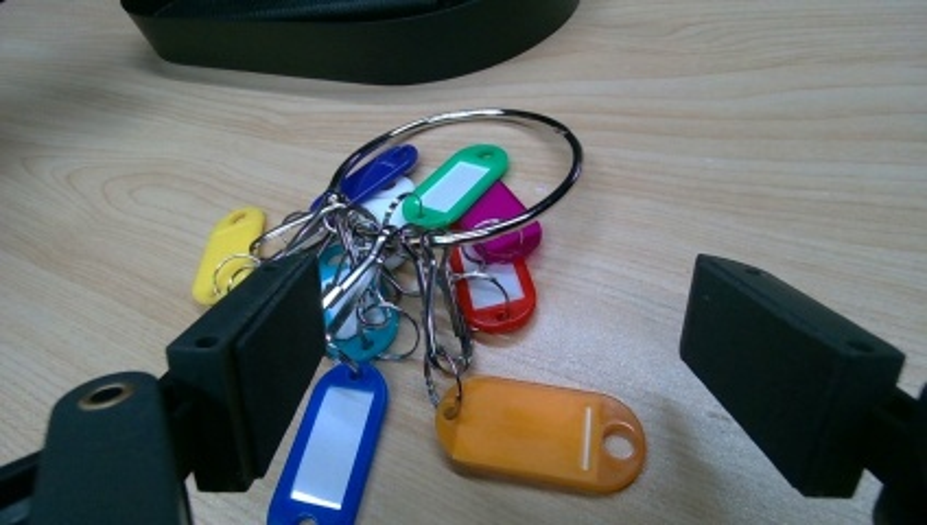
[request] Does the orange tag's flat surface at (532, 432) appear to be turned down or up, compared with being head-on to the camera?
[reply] Up
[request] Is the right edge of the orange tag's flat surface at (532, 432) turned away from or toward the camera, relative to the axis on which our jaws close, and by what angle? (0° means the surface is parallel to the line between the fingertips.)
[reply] Toward the camera by 9 degrees
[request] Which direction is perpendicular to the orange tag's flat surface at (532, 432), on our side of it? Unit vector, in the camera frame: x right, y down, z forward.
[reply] (-0.15, -0.55, -0.82)
